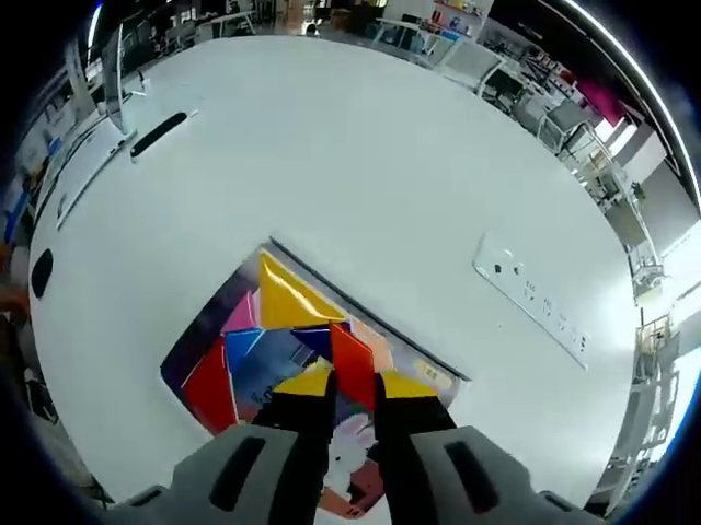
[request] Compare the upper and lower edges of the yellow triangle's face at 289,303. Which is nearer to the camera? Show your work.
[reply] Normal (right, down, forward): [-0.06, -0.44, -0.89]
Result: lower
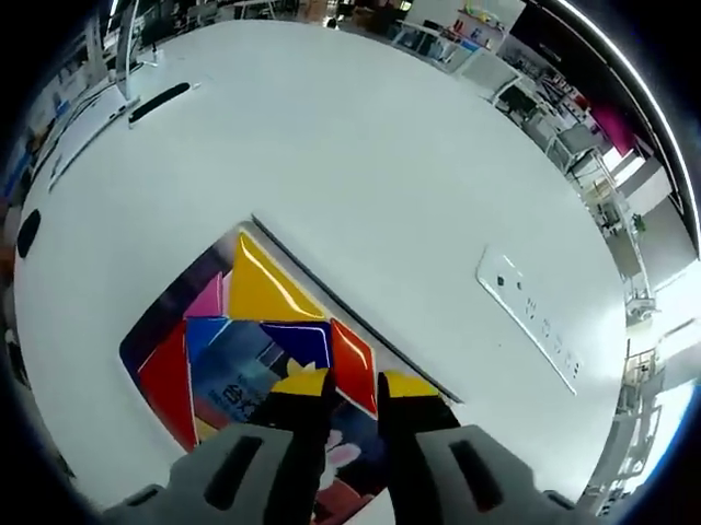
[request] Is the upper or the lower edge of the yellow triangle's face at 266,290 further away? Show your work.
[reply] Normal (right, down, forward): [0.31, -0.51, -0.80]
Result: upper
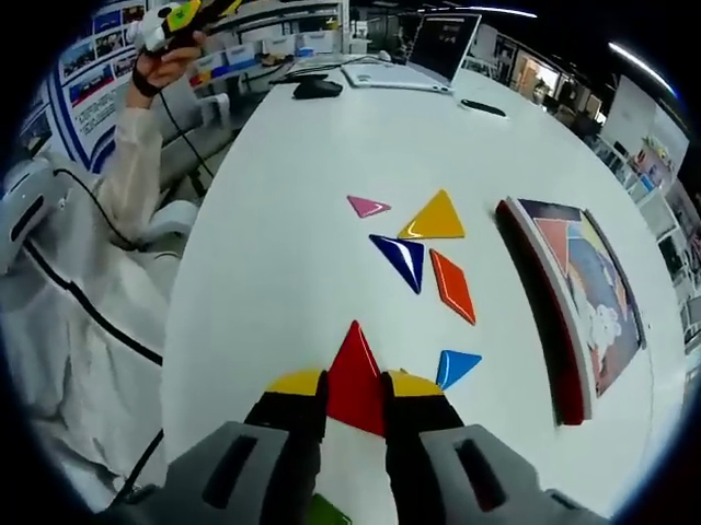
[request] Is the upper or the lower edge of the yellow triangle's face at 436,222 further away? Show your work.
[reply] Normal (right, down, forward): [-0.02, -0.54, -0.84]
Result: upper
